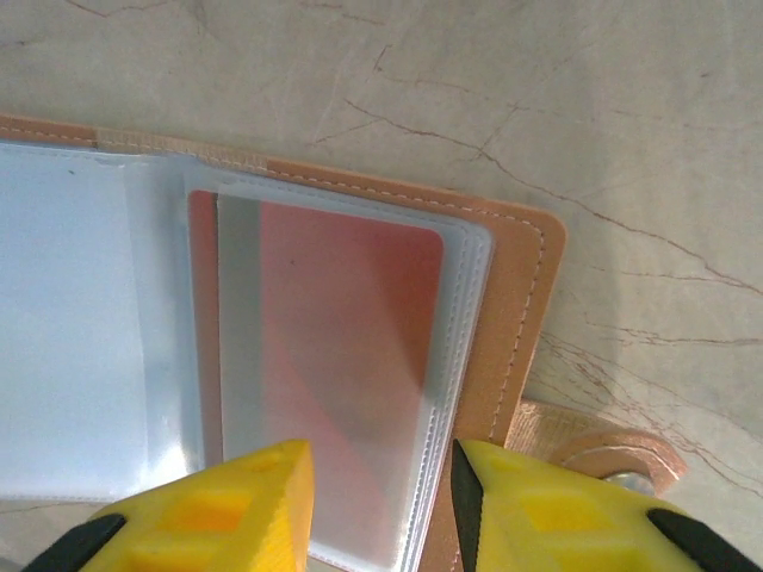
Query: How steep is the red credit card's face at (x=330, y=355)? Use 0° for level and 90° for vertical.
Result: 4°
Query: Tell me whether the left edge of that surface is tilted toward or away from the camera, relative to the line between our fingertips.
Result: Away
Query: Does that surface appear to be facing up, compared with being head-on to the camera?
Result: No
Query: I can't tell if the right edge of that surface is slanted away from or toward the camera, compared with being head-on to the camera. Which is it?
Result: Toward
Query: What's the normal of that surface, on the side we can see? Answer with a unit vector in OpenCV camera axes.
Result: (-0.23, 0.33, -0.92)
